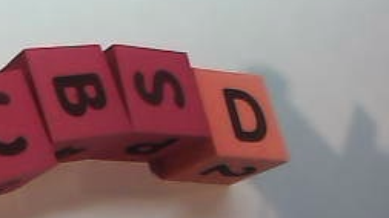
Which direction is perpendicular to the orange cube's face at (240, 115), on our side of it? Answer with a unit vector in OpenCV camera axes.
x=0.61, y=-0.35, z=-0.71
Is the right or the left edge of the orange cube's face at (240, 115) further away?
right
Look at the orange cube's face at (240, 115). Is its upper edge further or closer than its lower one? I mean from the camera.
further
